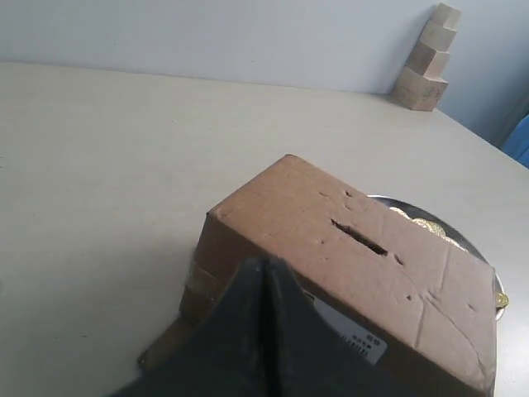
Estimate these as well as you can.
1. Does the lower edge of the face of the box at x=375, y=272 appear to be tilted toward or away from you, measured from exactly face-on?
Toward
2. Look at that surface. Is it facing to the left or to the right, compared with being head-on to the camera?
Right
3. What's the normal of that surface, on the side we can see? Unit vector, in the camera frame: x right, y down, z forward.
(0.32, -0.76, -0.56)
